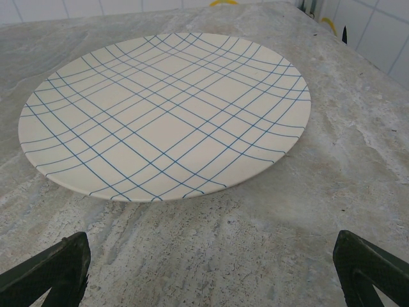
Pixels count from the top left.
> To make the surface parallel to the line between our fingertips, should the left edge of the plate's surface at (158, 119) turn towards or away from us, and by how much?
0 degrees
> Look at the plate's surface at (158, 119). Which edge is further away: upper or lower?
the upper edge
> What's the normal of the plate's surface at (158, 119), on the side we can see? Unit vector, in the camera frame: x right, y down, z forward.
x=-0.03, y=-0.70, z=-0.71
